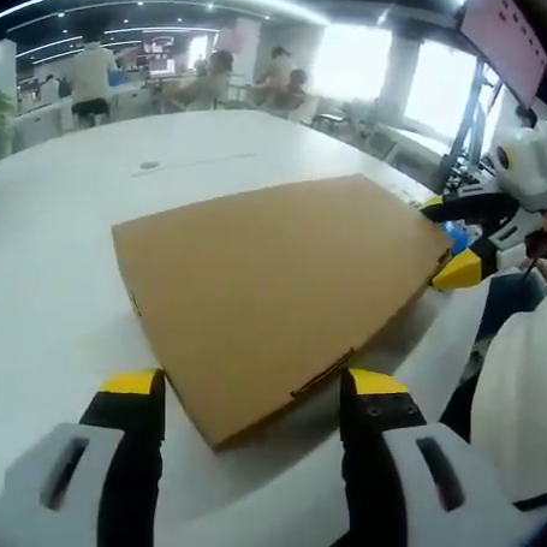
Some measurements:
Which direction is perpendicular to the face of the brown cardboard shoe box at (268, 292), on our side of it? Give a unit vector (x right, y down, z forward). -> (0.19, -0.68, -0.71)
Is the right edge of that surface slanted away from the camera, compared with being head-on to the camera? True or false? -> true
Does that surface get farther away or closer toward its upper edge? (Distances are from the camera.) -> farther away
